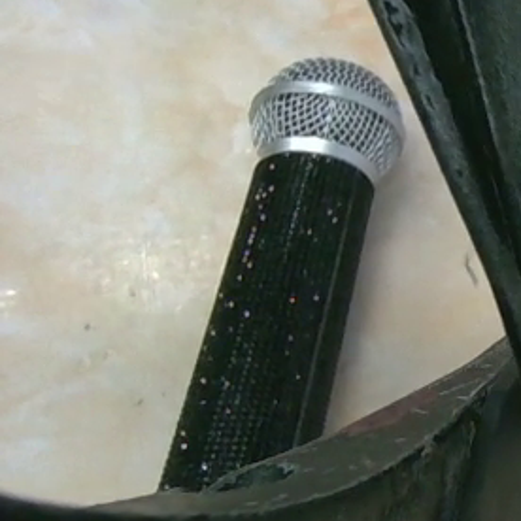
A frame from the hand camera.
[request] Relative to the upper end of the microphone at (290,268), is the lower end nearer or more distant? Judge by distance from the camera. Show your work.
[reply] Ends: lower (244,492); upper (334,59)
Axis, upper to lower (right, down, forward): x=-0.16, y=0.92, z=-0.35
Result: Nearer.
